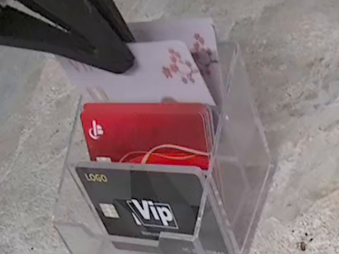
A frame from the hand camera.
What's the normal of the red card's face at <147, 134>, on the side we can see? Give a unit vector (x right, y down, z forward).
[-0.62, 0.17, -0.77]
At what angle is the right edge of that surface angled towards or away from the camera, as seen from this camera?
Towards the camera by 41 deg
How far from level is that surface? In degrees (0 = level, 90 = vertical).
48 deg
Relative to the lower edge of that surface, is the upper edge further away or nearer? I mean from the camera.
Nearer
